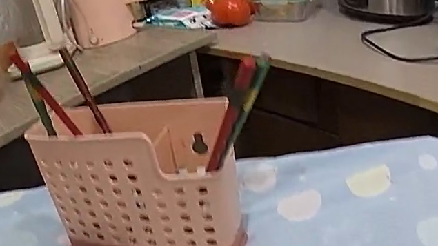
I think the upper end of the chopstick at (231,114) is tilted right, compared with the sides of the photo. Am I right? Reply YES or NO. YES
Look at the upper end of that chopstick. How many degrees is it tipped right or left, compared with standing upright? Right by 22°.
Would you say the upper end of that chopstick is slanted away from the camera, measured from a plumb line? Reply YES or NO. NO
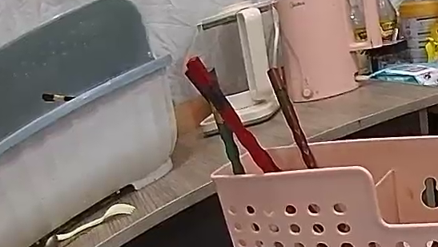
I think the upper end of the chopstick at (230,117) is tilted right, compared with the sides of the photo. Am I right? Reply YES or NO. NO
